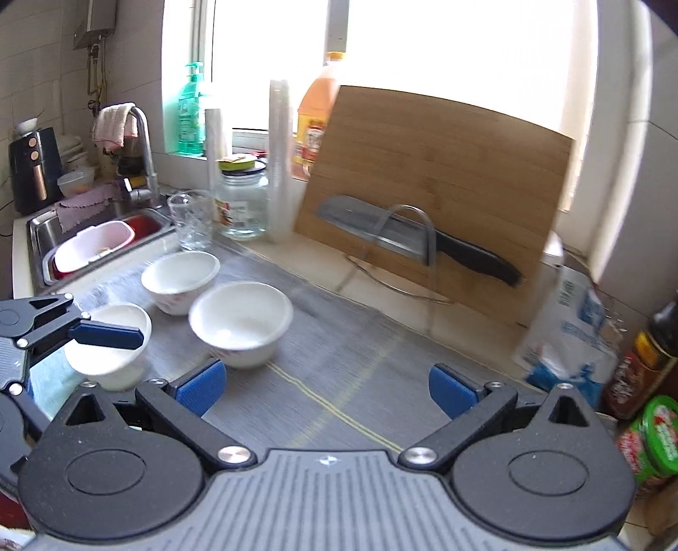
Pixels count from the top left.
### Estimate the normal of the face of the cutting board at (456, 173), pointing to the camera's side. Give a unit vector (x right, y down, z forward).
[-0.50, 0.05, -0.87]

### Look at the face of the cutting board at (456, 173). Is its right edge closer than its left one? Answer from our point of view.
yes

